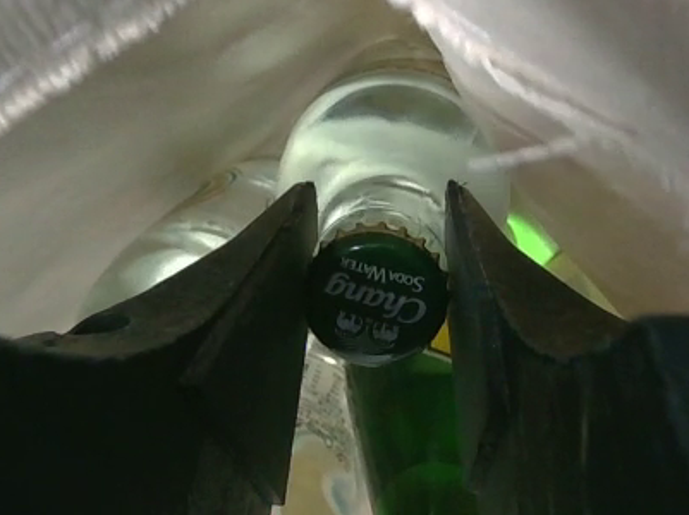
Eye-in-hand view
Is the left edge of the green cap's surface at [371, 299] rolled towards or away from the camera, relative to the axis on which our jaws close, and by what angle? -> towards by 1°
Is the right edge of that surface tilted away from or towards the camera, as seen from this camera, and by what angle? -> towards by 2°
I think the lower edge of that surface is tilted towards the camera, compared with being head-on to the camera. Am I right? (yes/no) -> no
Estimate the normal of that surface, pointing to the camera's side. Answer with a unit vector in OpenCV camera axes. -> [-0.07, 0.31, -0.95]
